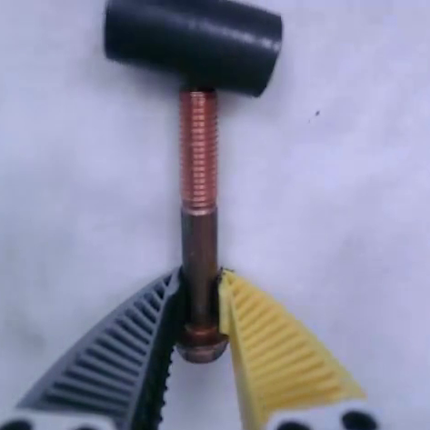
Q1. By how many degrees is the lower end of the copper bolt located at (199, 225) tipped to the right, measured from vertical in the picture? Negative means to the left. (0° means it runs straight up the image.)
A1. 1

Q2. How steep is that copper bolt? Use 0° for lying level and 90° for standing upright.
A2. 1°

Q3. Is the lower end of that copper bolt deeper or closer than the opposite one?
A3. deeper

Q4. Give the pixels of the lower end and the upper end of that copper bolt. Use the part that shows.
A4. (202, 362) and (196, 89)

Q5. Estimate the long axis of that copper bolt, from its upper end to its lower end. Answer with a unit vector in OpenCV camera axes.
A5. (0.00, 0.92, 0.38)

